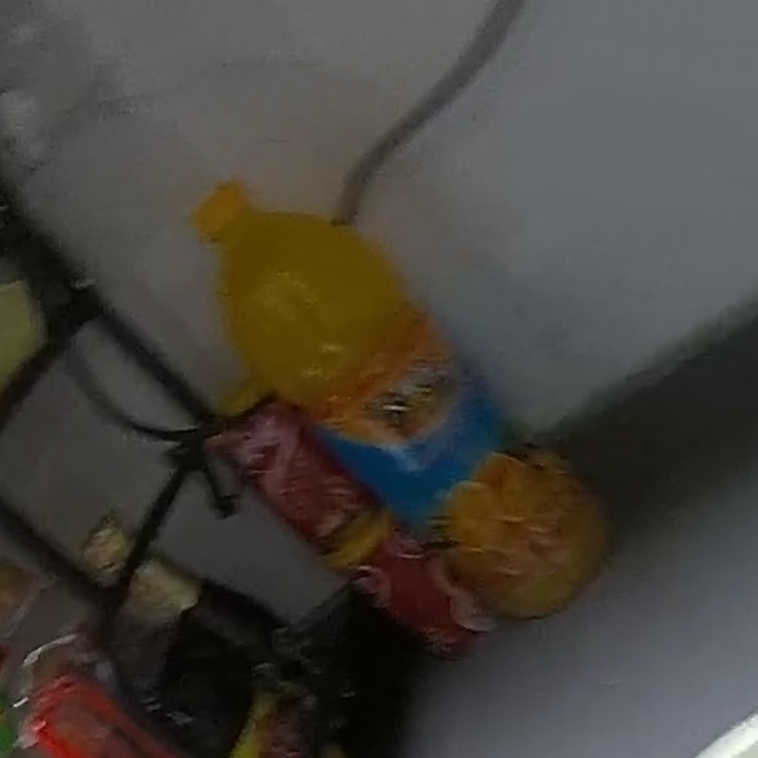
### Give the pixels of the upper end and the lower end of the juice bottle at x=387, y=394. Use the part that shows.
x=214, y=190 and x=574, y=594

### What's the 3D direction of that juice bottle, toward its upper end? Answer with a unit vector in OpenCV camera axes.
x=-0.68, y=-0.72, z=-0.10

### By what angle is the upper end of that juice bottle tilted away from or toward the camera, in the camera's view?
toward by 7 deg

